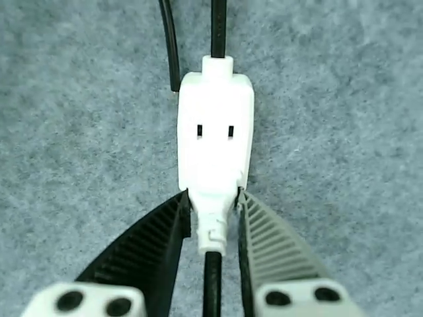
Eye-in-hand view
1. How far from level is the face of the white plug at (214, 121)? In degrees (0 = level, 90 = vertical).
14 degrees
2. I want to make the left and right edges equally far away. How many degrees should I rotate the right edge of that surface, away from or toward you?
0 degrees
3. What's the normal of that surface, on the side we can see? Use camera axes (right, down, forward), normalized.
(-0.01, 0.25, -0.97)
